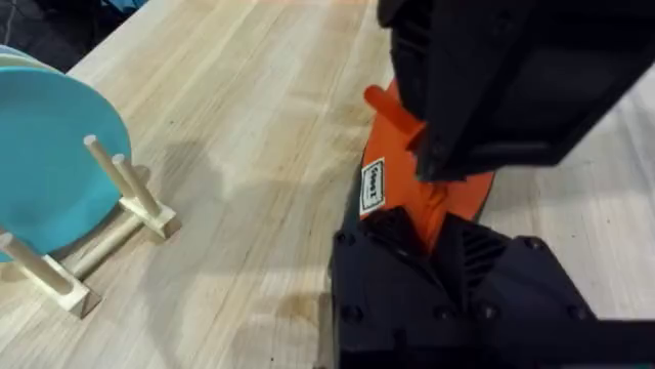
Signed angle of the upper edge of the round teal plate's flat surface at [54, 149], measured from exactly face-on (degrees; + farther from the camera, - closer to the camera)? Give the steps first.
Normal (right, down, forward): [0.78, 0.40, -0.48]
Result: -21

